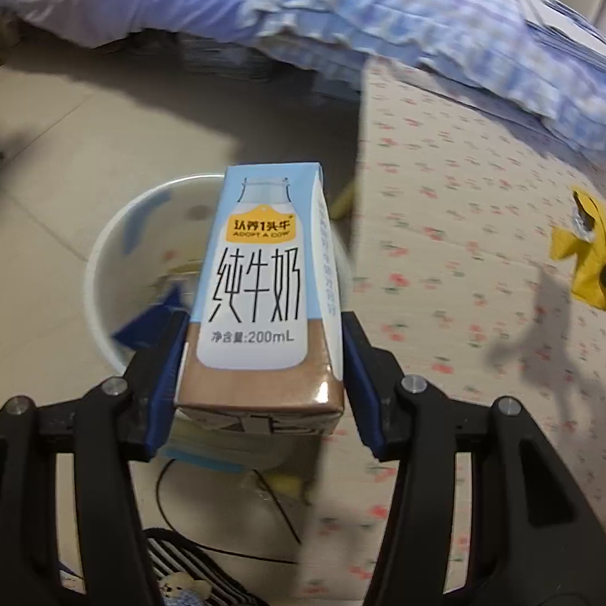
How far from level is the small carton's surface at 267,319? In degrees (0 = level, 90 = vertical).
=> 11 deg
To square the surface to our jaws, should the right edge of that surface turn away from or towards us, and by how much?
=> turn it 4 deg away from us
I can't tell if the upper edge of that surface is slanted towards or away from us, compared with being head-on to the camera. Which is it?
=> away from us
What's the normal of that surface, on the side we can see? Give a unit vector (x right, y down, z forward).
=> (0.03, -0.49, -0.87)
